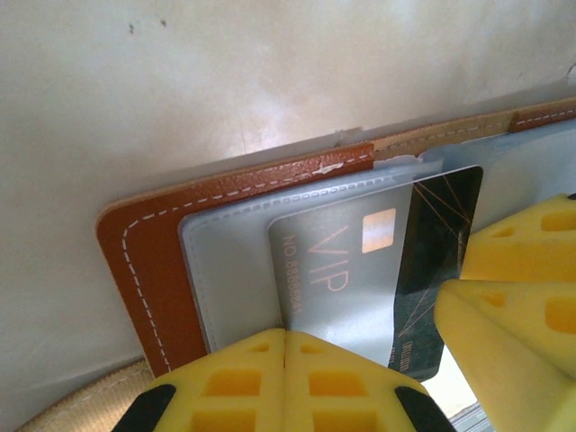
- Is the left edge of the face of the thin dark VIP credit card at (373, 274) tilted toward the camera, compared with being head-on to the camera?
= yes
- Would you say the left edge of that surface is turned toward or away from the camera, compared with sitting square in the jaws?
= toward
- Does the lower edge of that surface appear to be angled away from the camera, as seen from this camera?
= yes
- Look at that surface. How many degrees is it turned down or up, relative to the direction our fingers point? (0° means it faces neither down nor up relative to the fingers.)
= 4° down
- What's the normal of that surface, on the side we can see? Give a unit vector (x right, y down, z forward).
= (0.34, 0.46, -0.82)
